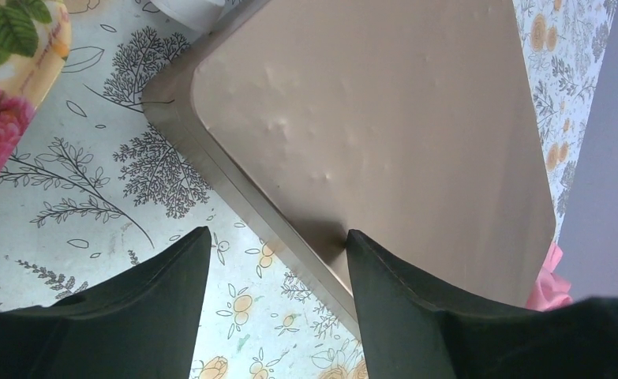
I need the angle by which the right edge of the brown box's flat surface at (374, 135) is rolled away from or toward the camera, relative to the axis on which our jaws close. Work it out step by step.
Normal (right, down, forward): (0.64, 0.11, -0.76)
Line between the fingertips: (1.00, 0.00, 0.07)
Result: 36° away from the camera
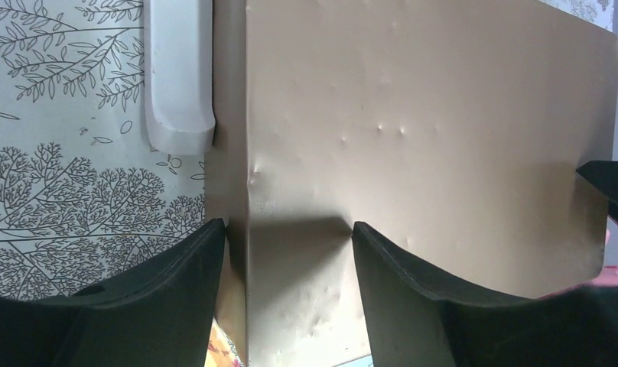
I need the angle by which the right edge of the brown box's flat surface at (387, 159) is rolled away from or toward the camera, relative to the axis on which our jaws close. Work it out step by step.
Normal (right, down, forward): (0.49, 0.03, -0.87)
Line between the fingertips: (1.00, 0.00, 0.04)
Result: 27° away from the camera
